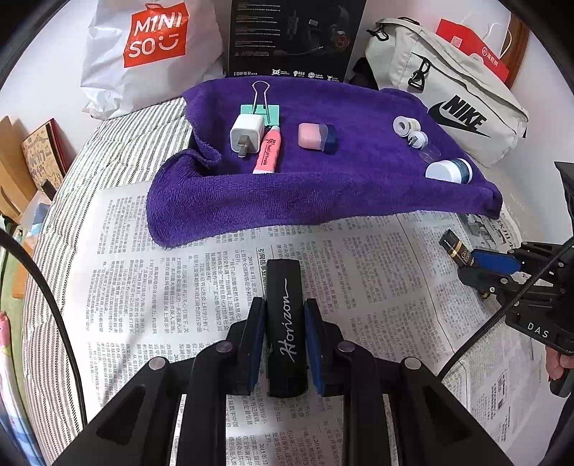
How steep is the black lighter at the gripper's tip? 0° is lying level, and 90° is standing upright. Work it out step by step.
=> Ends: lower (290, 397); upper (280, 259)
Axis, upper to lower (right, down, forward): [0.07, 0.81, -0.59]
Up: [0.12, -0.55, -0.83]
Result: 3 deg.
